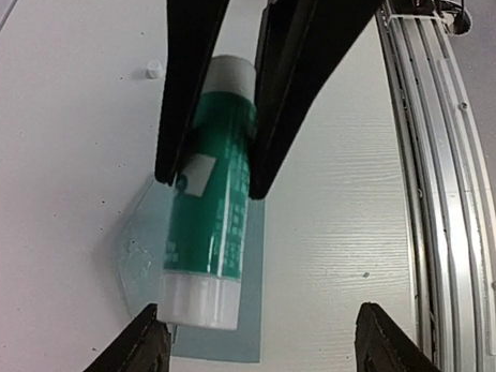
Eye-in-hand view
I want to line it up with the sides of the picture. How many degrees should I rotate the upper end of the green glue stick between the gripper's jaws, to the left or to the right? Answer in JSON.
{"turn": "left", "degrees": 8}

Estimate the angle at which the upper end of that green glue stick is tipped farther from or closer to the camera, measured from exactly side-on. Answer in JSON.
{"direction": "farther", "degrees": 21}

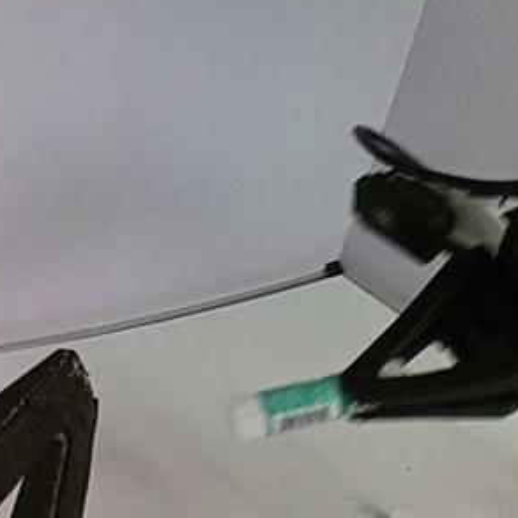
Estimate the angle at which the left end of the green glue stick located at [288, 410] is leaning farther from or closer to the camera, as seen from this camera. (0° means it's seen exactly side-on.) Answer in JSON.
{"direction": "none", "degrees": 0}

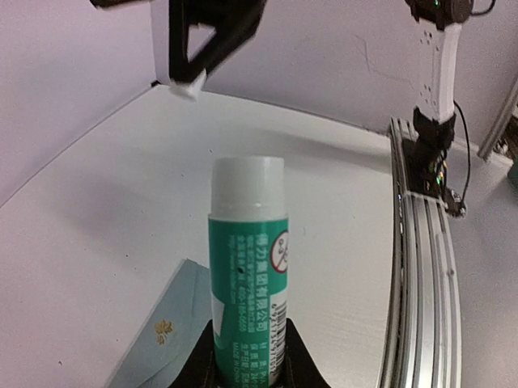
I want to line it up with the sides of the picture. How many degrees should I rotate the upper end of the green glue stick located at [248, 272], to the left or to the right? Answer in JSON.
{"turn": "none", "degrees": 0}

